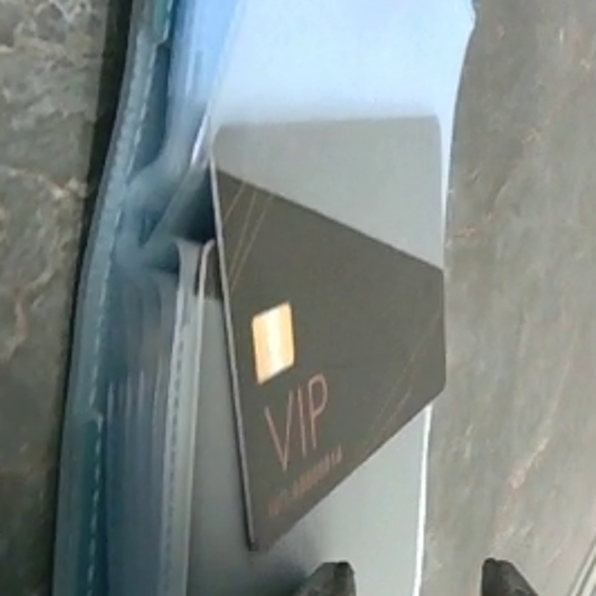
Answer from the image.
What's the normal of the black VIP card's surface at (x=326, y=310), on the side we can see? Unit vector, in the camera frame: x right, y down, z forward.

x=0.90, y=0.01, z=-0.43

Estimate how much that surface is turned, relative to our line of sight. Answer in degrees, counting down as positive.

2

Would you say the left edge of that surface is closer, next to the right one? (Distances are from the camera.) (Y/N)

Y

